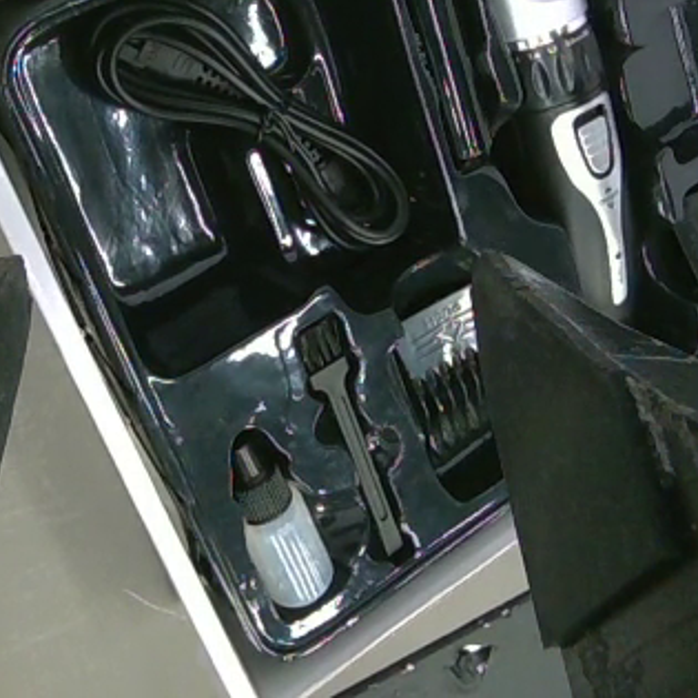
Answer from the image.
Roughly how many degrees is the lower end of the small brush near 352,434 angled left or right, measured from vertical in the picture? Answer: right by 20°
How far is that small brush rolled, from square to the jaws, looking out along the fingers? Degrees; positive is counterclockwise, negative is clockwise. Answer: 23
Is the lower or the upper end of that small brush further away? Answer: lower
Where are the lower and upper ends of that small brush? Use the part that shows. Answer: 397,553 and 311,323
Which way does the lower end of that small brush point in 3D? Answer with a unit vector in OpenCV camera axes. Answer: (0.30, 0.83, 0.47)
